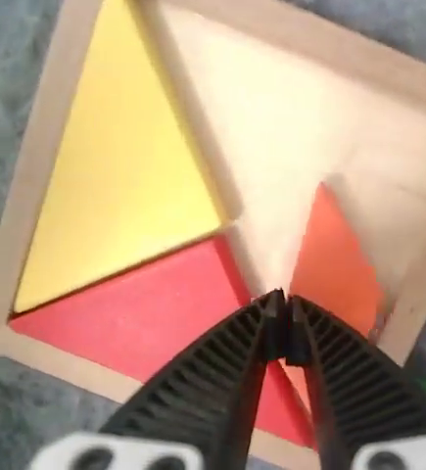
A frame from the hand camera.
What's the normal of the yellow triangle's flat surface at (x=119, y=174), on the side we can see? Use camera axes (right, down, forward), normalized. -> x=-0.36, y=0.17, z=-0.92
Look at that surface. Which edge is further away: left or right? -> the left edge
